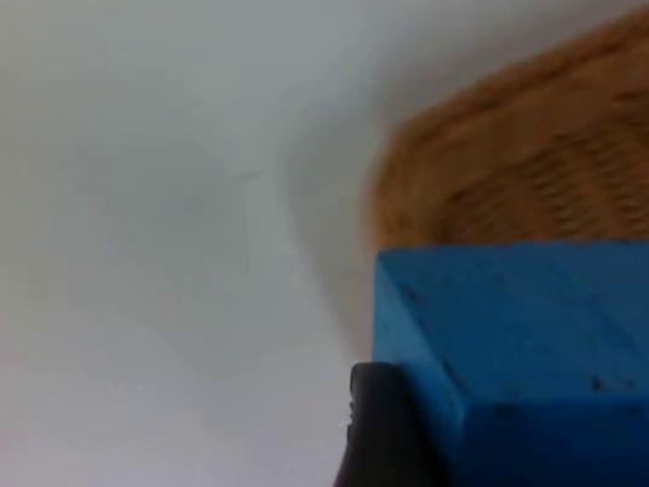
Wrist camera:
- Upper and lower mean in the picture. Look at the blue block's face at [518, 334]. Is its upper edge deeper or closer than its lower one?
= Deeper
